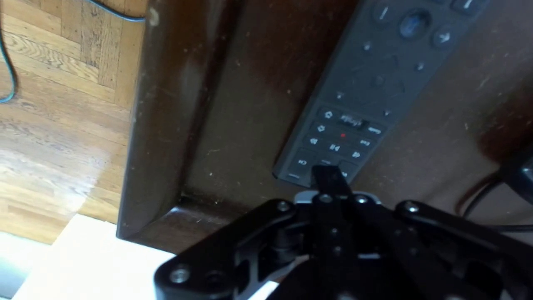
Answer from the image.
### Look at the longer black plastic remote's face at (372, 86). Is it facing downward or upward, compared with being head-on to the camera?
Down.

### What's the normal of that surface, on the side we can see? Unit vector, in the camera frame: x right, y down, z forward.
(-0.06, 0.63, -0.77)

